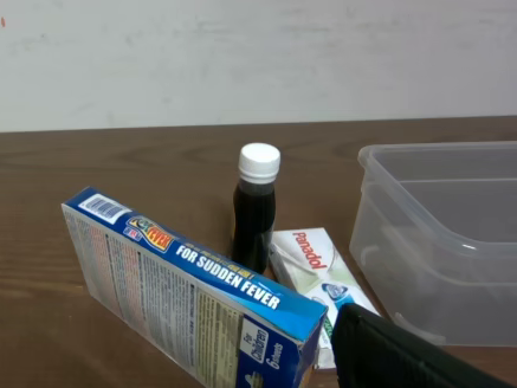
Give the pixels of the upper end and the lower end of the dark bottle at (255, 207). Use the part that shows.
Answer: (261, 143) and (248, 271)
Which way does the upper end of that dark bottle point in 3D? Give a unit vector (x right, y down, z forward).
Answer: (0.09, -0.89, -0.45)
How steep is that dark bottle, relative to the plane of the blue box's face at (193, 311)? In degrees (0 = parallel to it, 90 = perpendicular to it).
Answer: 7°
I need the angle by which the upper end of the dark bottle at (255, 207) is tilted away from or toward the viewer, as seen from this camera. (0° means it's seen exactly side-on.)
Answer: 30° toward
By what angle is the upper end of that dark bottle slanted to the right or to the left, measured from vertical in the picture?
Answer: 6° right
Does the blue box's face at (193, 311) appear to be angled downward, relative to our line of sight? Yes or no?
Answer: Yes
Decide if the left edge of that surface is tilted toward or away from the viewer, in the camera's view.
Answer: Away
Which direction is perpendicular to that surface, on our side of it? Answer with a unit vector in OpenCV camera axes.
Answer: (-0.48, 0.47, -0.74)
